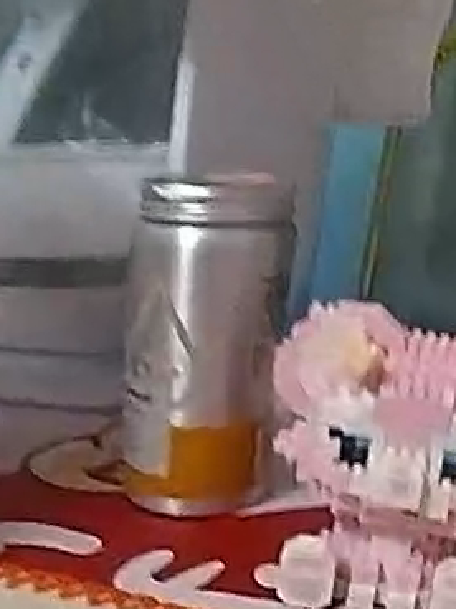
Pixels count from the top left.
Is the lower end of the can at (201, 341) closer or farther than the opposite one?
farther
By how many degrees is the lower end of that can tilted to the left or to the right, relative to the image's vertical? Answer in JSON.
{"direction": "left", "degrees": 6}
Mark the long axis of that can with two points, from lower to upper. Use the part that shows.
(188, 514) and (222, 172)
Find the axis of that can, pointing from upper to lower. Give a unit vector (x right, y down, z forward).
[-0.07, 0.98, 0.17]
